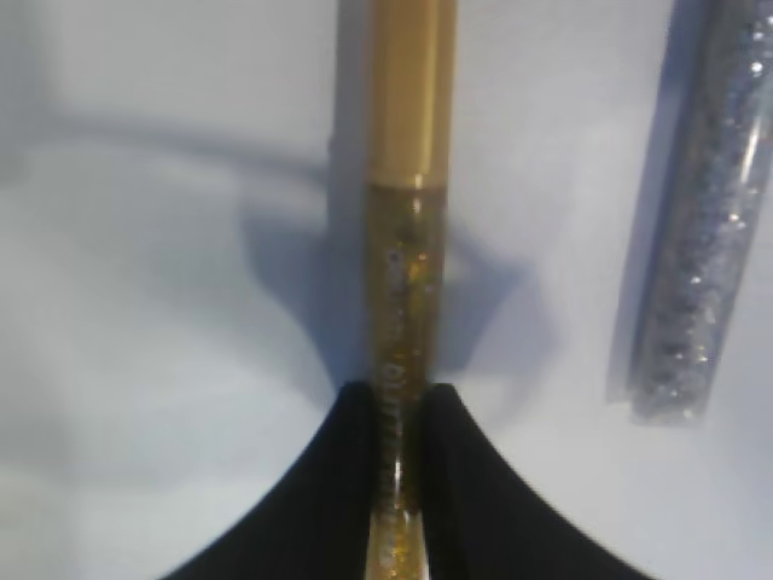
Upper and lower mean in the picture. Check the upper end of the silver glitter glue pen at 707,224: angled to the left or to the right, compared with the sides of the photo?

Right

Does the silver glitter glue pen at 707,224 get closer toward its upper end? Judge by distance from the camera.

Yes

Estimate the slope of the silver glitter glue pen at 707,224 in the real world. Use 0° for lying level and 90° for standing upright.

1°

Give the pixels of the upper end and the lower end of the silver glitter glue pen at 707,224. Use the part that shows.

755,0 and 662,426

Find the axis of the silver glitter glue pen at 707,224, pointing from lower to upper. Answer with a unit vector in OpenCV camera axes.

(0.01, -0.91, -0.41)

